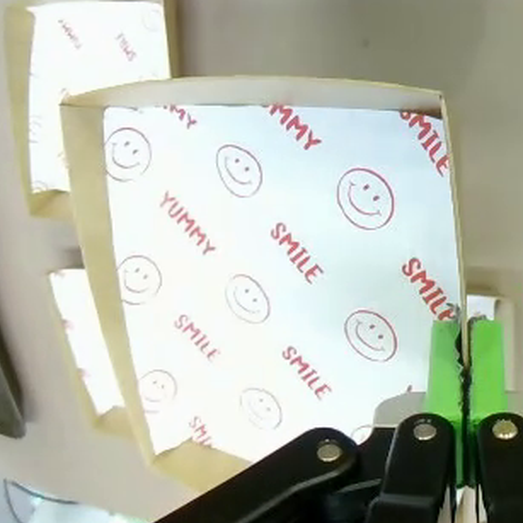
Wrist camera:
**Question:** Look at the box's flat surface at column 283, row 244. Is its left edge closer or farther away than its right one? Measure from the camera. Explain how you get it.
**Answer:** Normal (right, down, forward): x=-0.52, y=0.36, z=-0.77
Result: Farther away

